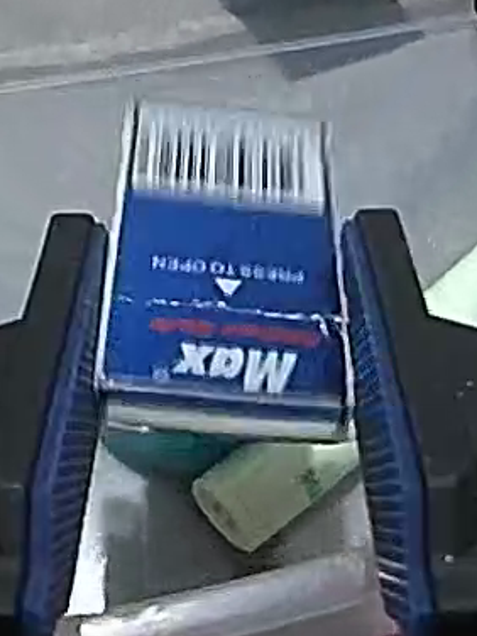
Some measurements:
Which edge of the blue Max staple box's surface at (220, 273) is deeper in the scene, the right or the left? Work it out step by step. Normal (right, down, forward): (0.17, -0.59, -0.79)
Result: right
